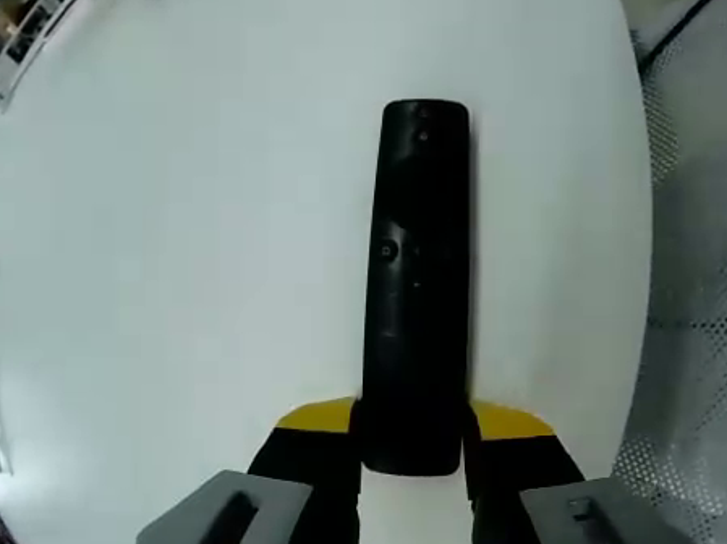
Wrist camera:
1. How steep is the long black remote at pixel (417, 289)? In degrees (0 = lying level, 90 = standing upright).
0°
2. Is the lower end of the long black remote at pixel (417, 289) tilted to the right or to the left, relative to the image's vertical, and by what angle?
1° left
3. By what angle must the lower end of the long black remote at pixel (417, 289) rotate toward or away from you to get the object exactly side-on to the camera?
turn it 5° away from me
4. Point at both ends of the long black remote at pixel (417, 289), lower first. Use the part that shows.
(415, 475) and (419, 101)
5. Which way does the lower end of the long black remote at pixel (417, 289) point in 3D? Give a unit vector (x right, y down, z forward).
[-0.04, 0.99, -0.12]
